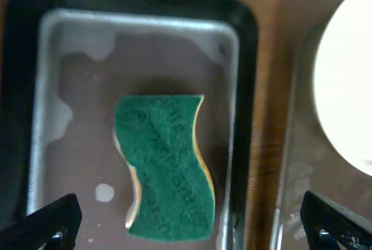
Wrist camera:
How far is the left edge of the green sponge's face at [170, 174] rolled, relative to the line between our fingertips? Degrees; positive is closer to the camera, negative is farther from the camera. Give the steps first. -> Normal (right, down, forward): (-0.05, -0.01, -1.00)
Line between the fingertips: (1.00, 0.01, -0.03)
Result: -1
